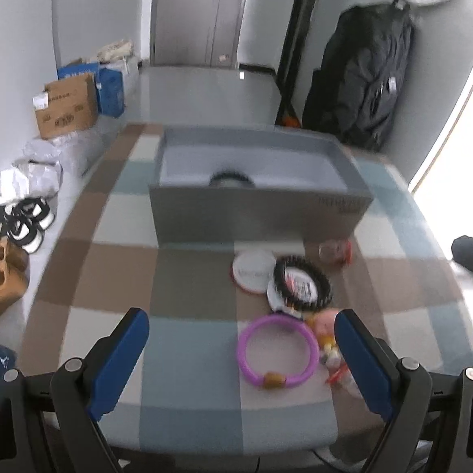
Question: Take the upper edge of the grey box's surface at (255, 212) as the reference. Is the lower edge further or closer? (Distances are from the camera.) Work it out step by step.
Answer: Normal (right, down, forward): x=0.12, y=0.77, z=-0.63
Result: further

